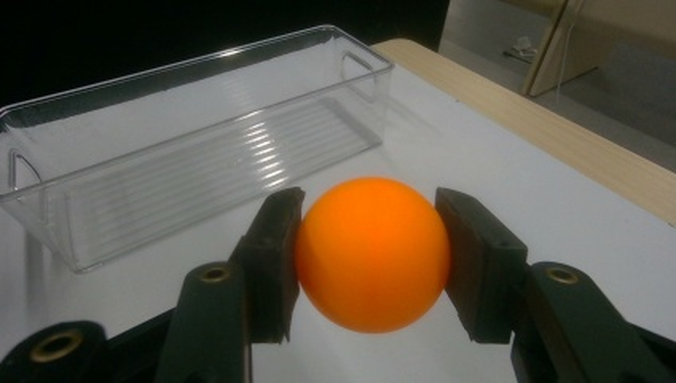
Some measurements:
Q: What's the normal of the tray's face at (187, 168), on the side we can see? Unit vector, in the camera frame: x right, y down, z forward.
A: x=0.52, y=0.69, z=-0.50
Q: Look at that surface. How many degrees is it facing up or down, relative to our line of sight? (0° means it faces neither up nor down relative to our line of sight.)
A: 43° down
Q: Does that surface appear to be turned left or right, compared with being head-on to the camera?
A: right
